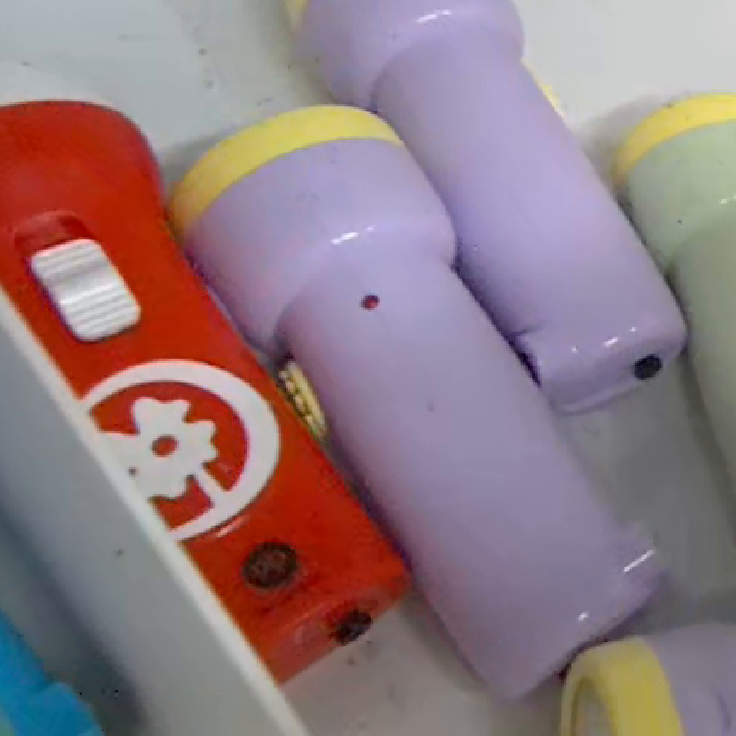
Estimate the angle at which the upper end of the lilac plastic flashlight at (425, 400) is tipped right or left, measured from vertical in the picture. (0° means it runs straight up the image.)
Left by 31 degrees
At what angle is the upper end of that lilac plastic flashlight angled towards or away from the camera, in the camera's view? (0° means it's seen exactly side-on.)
Away by 22 degrees
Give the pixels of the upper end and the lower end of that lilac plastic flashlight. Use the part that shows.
(259, 122) and (578, 655)
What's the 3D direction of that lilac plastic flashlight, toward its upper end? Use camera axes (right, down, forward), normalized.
[-0.44, -0.80, 0.39]
